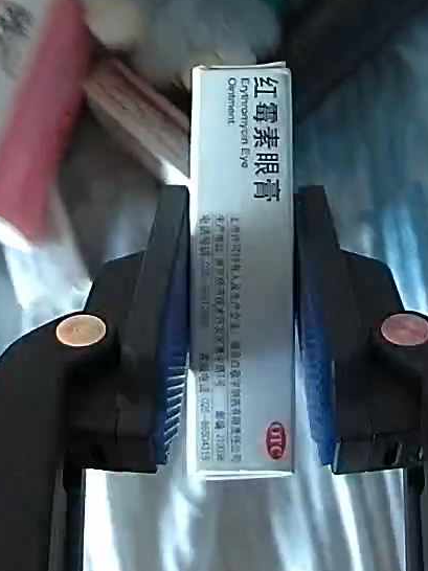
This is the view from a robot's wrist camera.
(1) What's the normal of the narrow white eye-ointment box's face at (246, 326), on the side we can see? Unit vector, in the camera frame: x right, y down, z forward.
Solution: [-0.04, -0.04, -1.00]
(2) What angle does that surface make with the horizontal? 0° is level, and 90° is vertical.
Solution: 11°
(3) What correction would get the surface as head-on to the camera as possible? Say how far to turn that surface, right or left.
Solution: 0°
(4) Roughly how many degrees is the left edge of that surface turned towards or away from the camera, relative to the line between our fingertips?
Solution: away by 1°
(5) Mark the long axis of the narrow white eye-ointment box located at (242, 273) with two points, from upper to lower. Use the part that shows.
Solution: (241, 65) and (244, 478)
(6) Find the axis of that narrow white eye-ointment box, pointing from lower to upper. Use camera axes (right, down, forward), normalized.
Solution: [0.00, -1.00, 0.02]
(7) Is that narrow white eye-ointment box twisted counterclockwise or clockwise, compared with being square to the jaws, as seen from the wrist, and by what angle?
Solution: counterclockwise by 1°
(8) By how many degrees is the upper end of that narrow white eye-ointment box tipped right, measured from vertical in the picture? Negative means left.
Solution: 0
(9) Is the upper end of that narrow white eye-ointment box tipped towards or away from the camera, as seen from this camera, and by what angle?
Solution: away by 3°
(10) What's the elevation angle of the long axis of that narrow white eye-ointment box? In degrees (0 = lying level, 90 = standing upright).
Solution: 11°
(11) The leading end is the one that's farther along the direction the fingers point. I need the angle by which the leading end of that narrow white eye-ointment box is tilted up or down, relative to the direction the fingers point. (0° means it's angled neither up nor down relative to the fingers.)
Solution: up by 51°
